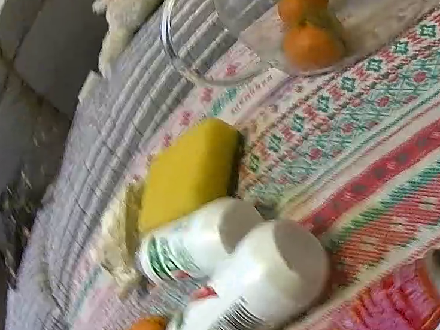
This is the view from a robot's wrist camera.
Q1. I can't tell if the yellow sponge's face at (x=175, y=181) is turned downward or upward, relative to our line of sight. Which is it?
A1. up

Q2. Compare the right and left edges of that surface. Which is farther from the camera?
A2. left

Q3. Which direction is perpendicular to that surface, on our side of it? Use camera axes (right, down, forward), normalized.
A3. x=-0.78, y=-0.36, z=-0.51

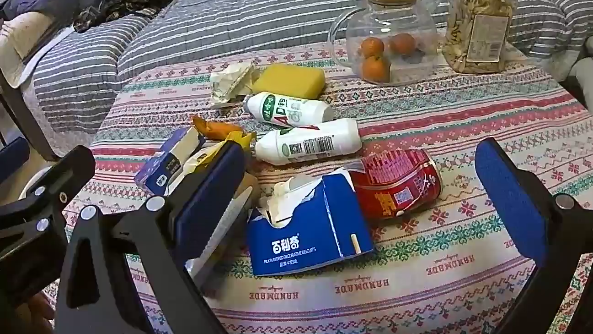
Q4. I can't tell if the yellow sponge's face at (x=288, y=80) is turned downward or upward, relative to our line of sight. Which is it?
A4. up

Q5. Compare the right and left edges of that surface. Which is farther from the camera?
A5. left

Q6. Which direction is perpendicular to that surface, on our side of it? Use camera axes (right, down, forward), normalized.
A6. x=-0.22, y=-0.57, z=-0.79

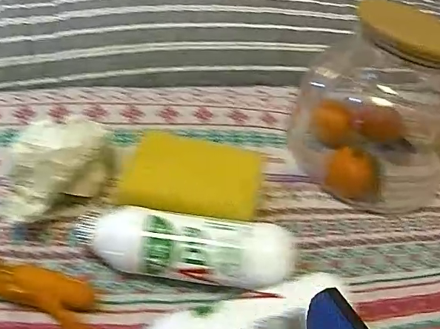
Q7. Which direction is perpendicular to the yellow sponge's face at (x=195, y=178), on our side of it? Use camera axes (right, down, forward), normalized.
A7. x=0.11, y=-0.71, z=-0.69

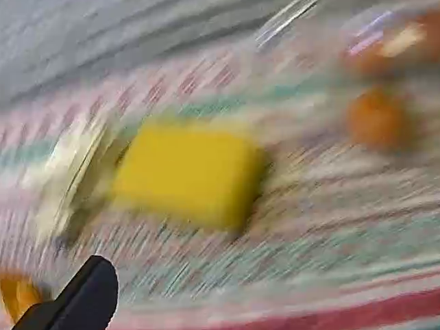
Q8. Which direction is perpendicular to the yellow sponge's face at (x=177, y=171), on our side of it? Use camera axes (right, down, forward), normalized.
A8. x=-0.37, y=-0.51, z=-0.78

